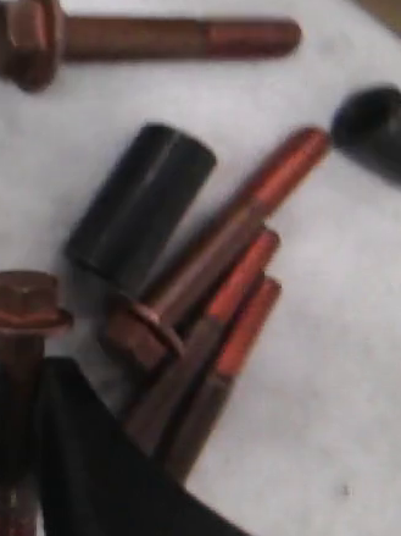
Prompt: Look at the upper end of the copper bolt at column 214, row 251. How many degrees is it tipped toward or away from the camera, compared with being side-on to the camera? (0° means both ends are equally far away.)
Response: 25 degrees away from the camera

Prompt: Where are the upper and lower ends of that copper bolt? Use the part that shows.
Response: column 318, row 127 and column 120, row 363

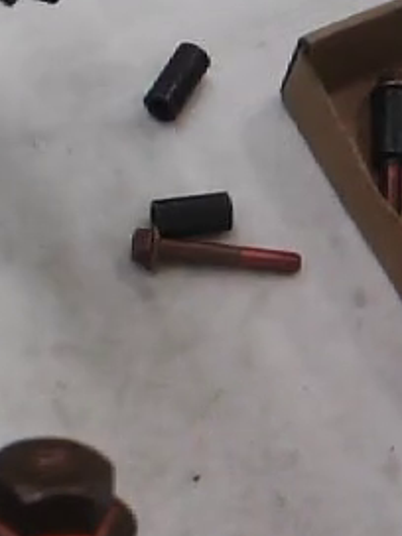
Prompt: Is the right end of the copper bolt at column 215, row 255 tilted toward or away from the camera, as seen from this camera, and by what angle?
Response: 12 degrees away from the camera

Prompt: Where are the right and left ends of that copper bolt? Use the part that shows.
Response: column 301, row 262 and column 131, row 248

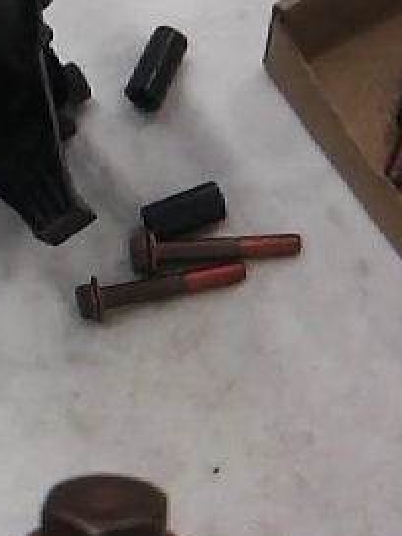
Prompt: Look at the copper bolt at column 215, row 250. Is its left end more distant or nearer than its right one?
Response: nearer

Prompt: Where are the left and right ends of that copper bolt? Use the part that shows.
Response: column 131, row 255 and column 300, row 245

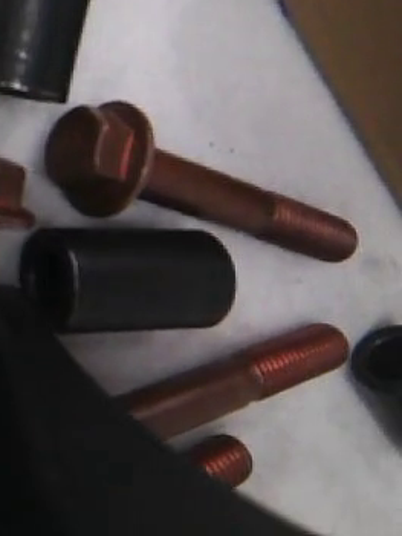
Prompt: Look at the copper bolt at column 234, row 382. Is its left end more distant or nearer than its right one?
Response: nearer

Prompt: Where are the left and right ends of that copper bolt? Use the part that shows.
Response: column 130, row 425 and column 344, row 336

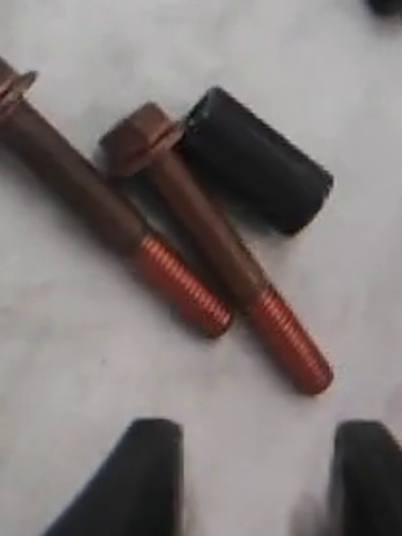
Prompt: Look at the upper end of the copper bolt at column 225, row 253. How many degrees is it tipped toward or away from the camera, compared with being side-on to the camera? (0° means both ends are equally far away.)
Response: 15 degrees toward the camera

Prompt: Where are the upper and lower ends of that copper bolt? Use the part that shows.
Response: column 126, row 117 and column 324, row 390

